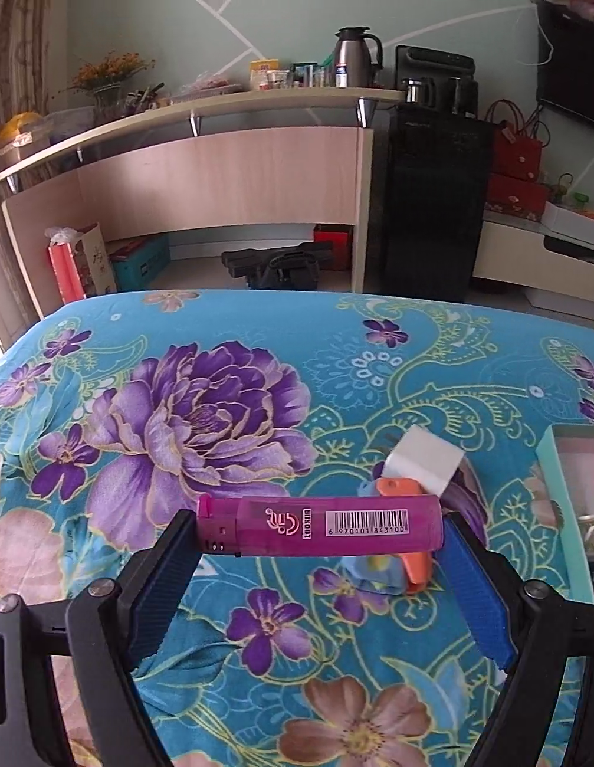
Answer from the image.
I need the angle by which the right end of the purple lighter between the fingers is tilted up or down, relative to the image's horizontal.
Up by 1°
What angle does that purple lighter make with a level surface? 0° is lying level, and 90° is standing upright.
1°
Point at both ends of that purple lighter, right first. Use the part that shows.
column 442, row 521 and column 196, row 526
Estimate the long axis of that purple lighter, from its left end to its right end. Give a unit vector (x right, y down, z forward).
x=1.00, y=0.00, z=-0.01
